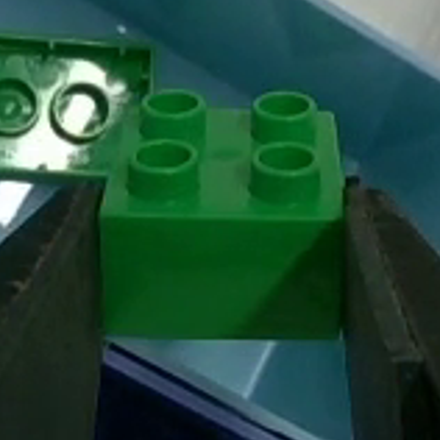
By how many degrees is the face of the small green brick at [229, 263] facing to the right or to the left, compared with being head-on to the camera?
5 degrees to the left

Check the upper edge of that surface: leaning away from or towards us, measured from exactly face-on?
towards us

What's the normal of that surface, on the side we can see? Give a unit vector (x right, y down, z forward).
x=-0.09, y=0.54, z=-0.84

